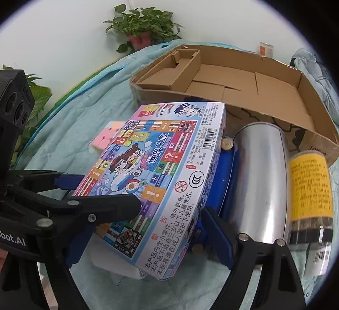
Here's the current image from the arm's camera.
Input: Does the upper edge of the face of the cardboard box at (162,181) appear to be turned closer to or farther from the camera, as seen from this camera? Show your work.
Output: Normal (right, down, forward): [-0.23, -0.58, -0.78]
Result: Farther from the camera
